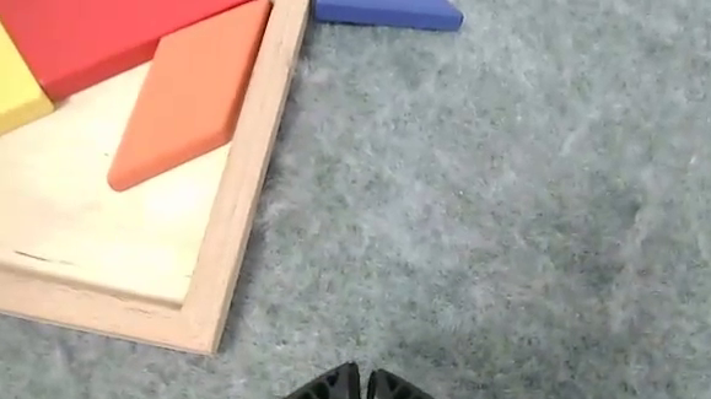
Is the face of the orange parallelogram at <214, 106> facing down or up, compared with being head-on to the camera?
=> Up
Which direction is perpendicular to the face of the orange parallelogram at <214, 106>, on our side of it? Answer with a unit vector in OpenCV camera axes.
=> [0.02, -0.35, -0.94]
